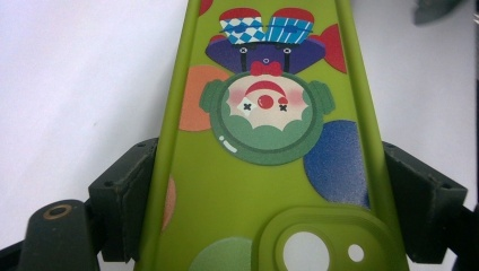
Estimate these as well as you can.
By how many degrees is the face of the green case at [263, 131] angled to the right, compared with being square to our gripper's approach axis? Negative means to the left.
-4
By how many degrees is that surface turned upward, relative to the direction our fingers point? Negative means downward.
42
